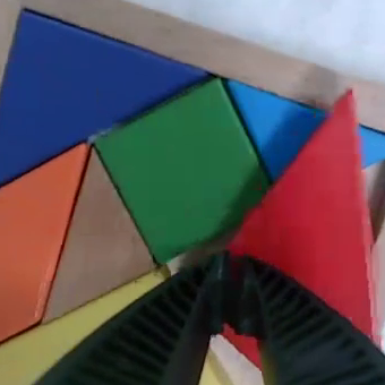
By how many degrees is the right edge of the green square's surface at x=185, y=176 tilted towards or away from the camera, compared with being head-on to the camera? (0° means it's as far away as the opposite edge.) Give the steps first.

Normal (right, down, forward): (-0.12, 0.18, -0.98)
Result: 8 degrees towards

